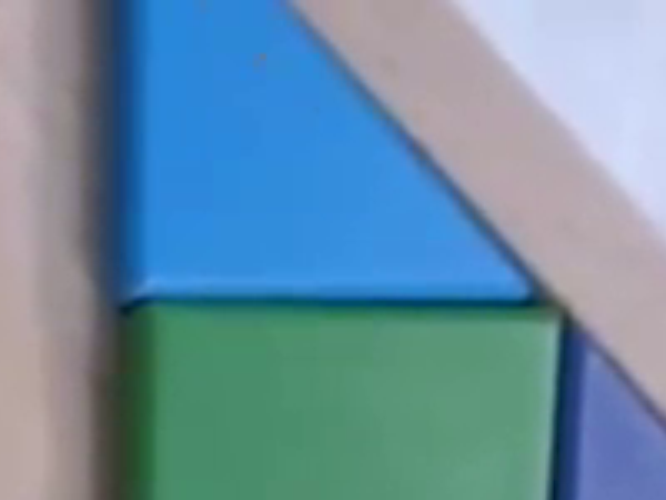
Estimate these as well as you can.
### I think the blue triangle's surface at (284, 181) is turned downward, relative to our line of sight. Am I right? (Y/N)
N

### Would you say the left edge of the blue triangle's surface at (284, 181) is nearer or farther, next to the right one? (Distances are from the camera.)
nearer

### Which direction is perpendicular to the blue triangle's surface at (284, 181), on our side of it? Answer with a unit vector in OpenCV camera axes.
[0.32, -0.25, -0.92]

